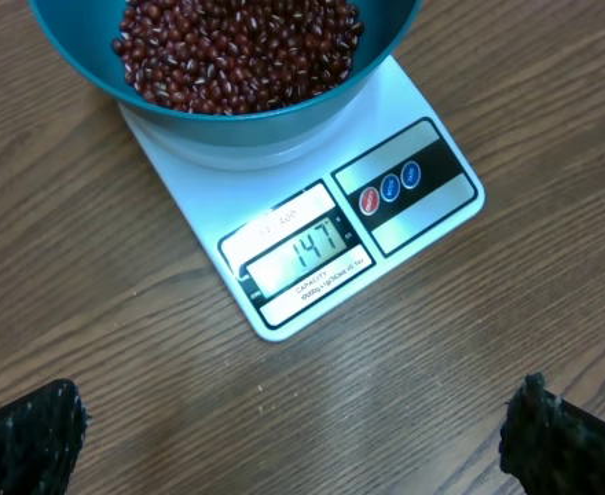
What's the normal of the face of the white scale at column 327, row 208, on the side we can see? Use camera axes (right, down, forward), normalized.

(0.07, -0.14, -0.99)

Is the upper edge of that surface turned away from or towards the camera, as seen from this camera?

Away.

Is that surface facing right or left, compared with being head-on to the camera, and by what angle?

7° right.

